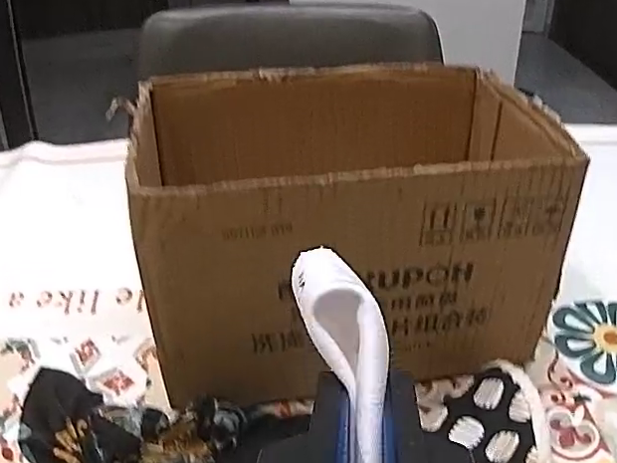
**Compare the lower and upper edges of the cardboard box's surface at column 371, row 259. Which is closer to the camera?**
Upper

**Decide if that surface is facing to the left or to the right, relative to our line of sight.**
Right

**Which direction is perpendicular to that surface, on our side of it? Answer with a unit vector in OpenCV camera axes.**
x=0.16, y=0.56, z=-0.81

